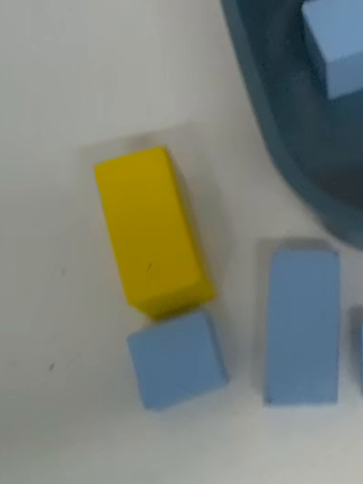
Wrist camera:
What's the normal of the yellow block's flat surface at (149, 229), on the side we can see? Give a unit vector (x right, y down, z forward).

x=-0.26, y=-0.33, z=-0.91

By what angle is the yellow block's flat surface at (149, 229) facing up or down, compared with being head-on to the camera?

Up by 21 degrees.

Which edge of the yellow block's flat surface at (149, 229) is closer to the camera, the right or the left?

Right.

